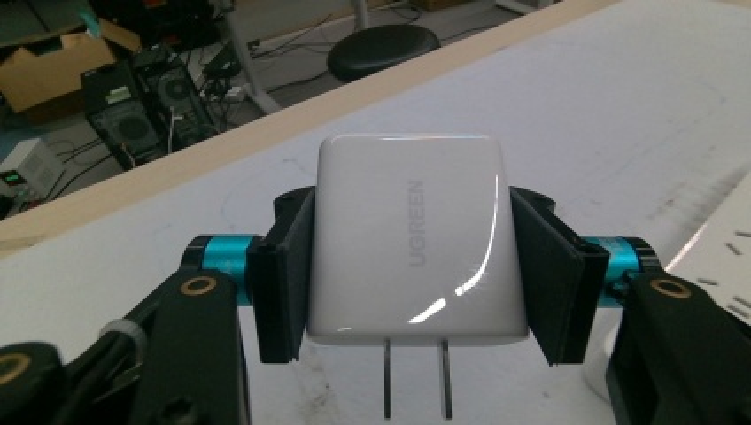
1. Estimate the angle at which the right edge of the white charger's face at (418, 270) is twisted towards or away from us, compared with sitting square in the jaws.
0°
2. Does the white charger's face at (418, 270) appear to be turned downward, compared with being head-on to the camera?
No
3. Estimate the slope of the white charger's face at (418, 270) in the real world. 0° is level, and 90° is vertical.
23°
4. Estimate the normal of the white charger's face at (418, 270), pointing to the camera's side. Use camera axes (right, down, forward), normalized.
[0.00, -0.39, -0.92]
